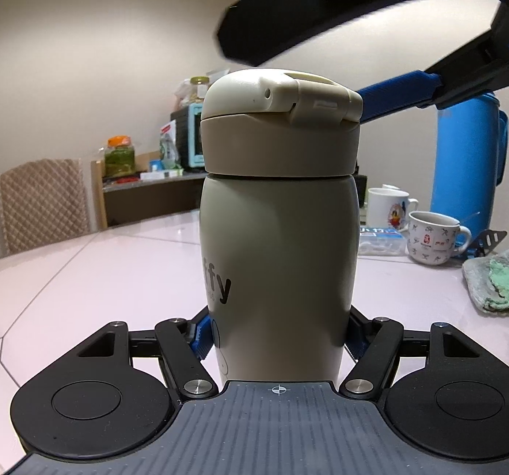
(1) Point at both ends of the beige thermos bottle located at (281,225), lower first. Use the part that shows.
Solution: (277,383) and (286,69)
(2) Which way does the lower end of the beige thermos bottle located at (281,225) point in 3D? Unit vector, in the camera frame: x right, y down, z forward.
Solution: (0.00, 0.97, 0.26)
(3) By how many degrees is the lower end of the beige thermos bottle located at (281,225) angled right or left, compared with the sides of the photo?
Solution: 2° left
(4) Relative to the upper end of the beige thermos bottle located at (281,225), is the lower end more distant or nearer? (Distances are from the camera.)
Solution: more distant
